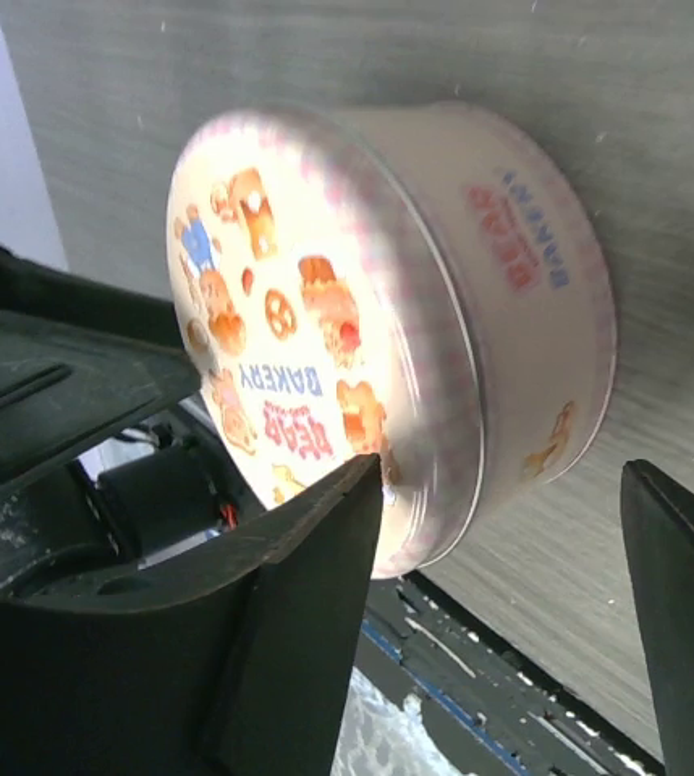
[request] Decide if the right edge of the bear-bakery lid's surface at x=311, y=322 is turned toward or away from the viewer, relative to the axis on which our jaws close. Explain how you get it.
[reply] Normal (right, down, forward): x=-0.79, y=0.31, z=-0.53
Line between the fingertips: x=0.97, y=0.00, z=-0.25
Result: toward the viewer
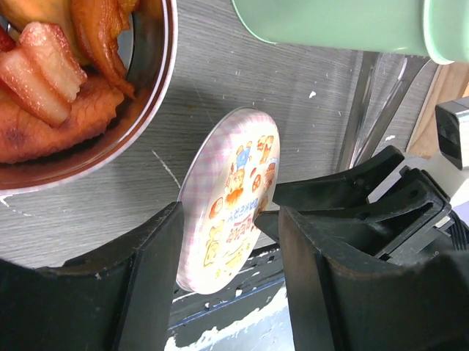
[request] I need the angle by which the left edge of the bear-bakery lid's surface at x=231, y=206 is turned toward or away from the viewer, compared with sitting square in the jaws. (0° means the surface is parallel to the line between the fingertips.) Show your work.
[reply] Normal (right, down, forward): x=0.86, y=0.30, z=-0.41
Line between the fingertips: x=1.00, y=0.01, z=0.00
Result: 60° toward the viewer
